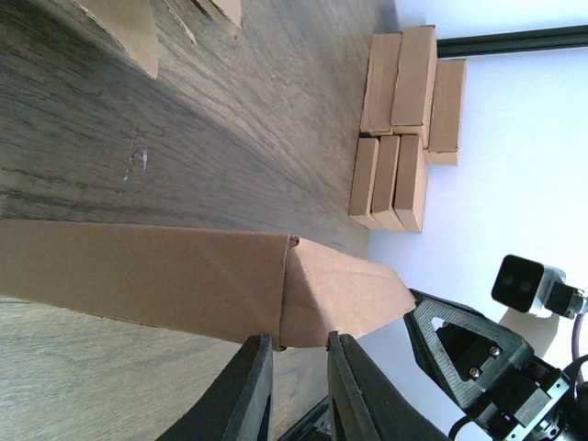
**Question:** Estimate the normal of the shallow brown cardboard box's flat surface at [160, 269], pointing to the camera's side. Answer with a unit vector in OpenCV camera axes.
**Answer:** (-0.36, -0.23, -0.90)

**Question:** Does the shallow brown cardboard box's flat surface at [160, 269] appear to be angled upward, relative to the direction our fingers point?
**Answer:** Yes.

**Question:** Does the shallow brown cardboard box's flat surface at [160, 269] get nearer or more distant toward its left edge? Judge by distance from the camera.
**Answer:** More distant.

